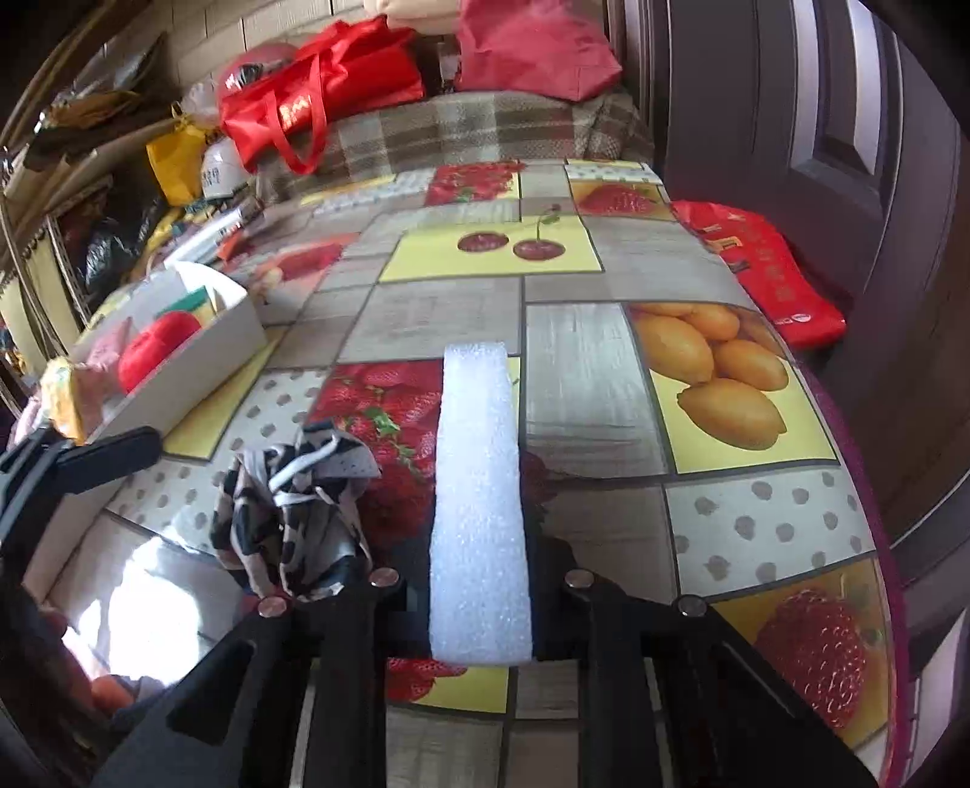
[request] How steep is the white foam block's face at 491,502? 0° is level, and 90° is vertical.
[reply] 5 degrees.
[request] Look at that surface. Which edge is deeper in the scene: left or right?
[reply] The left edge.
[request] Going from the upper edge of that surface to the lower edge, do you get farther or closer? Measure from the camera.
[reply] Closer.
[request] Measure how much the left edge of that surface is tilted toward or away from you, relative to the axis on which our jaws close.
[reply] Away from me by 10 degrees.
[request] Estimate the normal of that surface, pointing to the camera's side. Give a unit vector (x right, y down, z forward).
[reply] (-0.16, -0.62, -0.77)
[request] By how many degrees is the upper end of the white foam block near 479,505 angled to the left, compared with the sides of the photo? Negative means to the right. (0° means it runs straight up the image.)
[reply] 1
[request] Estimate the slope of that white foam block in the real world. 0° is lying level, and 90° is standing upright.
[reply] 4 degrees.
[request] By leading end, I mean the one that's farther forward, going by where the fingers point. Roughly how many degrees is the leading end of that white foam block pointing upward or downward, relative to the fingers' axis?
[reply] Upward by 39 degrees.
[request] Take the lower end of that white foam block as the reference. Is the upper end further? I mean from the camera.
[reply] Yes.
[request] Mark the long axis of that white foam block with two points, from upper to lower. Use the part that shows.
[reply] 477,343 and 481,665
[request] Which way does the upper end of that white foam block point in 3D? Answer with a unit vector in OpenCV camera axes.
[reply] (-0.02, -0.78, 0.63)
